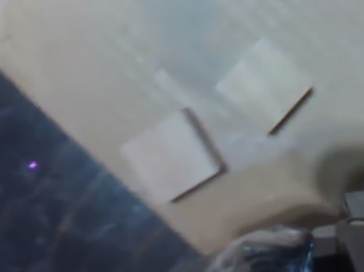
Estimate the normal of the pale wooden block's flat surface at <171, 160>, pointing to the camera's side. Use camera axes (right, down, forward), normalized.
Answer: (-0.10, 0.11, -0.99)
